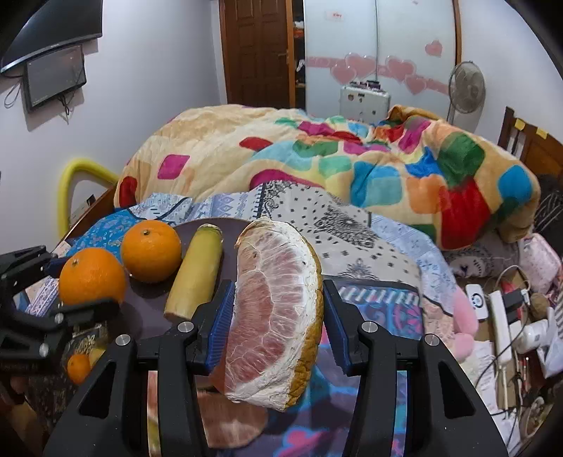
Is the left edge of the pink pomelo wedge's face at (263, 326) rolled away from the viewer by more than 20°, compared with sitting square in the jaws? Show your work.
Normal (right, down, forward): x=-0.46, y=-0.54, z=-0.70
Line between the fingertips: x=1.00, y=0.00, z=0.03
Result: Yes
